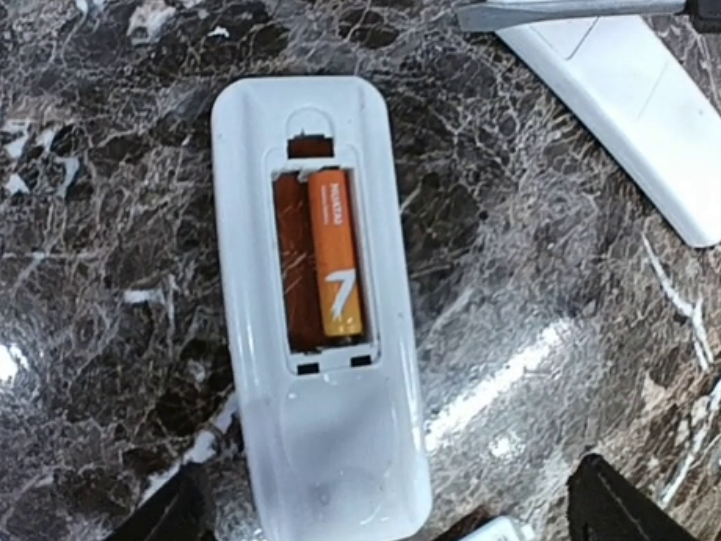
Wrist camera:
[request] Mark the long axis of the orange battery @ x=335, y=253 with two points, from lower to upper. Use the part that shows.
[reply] x=345, y=337 and x=325, y=170
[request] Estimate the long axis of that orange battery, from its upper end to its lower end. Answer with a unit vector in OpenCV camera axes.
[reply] (0.12, 0.99, 0.01)
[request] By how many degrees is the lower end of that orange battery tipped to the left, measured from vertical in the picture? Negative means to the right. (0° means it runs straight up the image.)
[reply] -7
